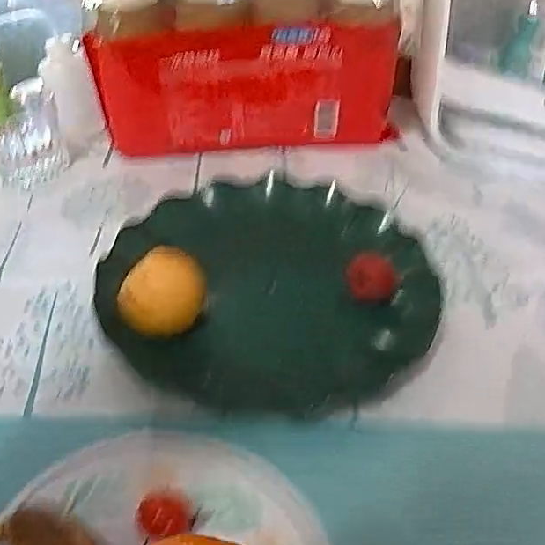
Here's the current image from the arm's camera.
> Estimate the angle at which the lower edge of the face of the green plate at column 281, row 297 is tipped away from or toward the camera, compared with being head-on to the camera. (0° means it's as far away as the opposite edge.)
44 degrees toward
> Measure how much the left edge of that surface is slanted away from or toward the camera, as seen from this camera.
1 degree toward
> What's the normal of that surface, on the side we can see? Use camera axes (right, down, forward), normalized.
[-0.01, -0.73, -0.68]
